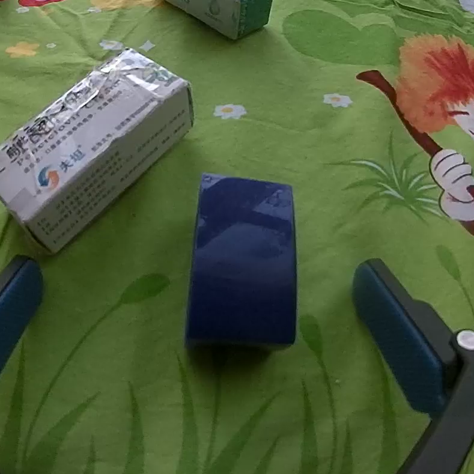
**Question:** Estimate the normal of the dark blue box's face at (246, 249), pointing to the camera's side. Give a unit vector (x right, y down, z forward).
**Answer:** x=0.14, y=-0.39, z=-0.91

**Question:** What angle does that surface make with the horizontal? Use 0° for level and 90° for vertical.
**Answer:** 3°

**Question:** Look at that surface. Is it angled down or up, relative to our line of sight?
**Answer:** up

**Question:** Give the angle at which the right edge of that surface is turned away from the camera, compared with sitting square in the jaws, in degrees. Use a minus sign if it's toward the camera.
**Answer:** 3

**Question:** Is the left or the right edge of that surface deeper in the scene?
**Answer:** the right edge

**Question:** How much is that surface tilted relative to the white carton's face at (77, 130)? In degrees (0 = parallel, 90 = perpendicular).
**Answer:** 4°

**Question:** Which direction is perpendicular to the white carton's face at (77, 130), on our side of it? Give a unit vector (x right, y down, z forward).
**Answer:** x=0.08, y=-0.38, z=-0.92

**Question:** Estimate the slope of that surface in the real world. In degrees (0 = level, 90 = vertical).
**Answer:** 2°

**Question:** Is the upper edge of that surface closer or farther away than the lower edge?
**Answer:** farther away

